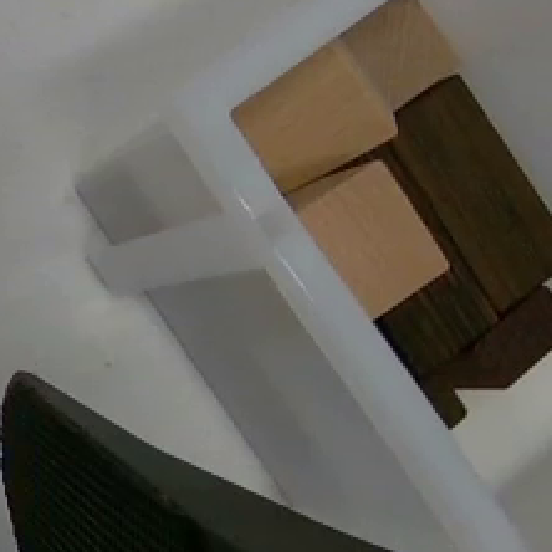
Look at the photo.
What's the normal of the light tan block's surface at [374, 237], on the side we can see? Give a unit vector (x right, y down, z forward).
(0.61, -0.14, -0.78)

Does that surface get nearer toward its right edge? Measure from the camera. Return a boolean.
false

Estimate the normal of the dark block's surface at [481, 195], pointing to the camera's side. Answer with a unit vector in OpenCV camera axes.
(0.57, -0.12, -0.81)

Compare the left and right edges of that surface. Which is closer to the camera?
the left edge

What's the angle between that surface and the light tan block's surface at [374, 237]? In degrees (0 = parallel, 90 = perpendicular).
3°

